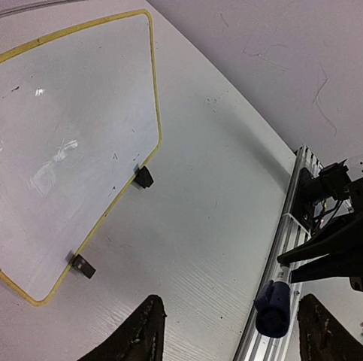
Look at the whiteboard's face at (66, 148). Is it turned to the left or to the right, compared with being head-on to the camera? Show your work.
Normal (right, down, forward): (0.92, 0.21, -0.34)
Result: to the right
